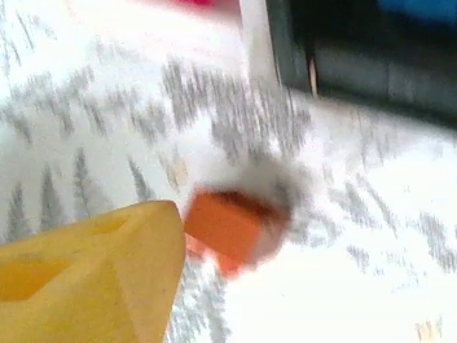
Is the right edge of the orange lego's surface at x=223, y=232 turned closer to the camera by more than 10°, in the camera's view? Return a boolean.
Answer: true
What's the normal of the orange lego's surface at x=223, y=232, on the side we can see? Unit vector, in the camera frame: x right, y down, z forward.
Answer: x=-0.48, y=-0.04, z=-0.88
